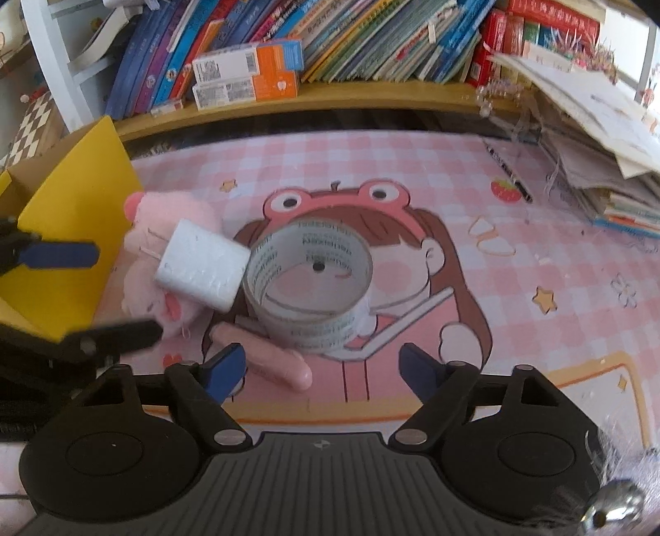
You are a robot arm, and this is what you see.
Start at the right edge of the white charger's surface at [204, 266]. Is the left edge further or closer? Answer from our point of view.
Closer.

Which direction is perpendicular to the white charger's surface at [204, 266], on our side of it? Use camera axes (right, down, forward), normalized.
x=0.58, y=-0.11, z=-0.81

